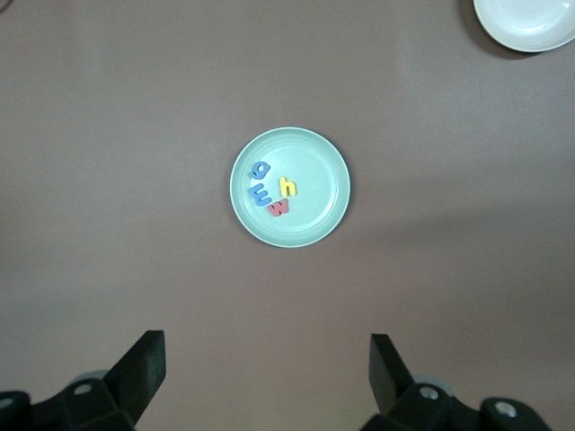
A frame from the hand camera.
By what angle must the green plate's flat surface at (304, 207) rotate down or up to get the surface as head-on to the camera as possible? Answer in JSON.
{"turn": "up", "degrees": 6}
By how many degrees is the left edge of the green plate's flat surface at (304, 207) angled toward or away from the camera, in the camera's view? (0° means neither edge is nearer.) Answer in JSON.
{"direction": "none", "degrees": 0}
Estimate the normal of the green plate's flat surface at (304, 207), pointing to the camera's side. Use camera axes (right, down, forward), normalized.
[-0.05, 0.12, -0.99]
